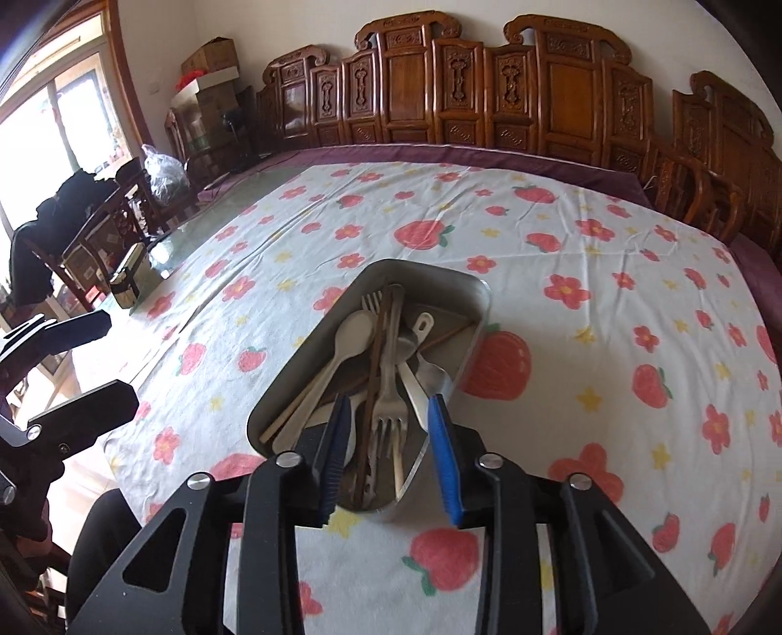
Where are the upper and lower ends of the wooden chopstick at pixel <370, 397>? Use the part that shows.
<386, 283> and <355, 509>
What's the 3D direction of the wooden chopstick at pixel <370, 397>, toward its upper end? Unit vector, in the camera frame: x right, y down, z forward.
x=0.10, y=-0.82, z=0.56
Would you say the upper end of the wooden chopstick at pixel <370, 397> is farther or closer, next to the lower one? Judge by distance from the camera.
farther
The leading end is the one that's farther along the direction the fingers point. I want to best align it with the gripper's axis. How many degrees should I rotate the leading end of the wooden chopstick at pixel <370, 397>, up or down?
turn it 43 degrees down
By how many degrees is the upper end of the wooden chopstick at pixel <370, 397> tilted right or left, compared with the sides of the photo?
8 degrees right
